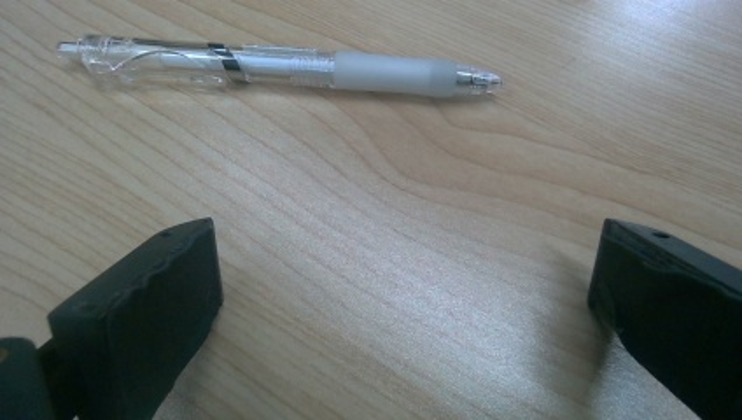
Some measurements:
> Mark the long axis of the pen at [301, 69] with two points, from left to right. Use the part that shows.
[59, 59] and [502, 79]
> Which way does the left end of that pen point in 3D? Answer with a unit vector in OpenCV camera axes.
[-1.00, -0.07, 0.07]
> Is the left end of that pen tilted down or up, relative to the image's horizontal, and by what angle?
3° up.
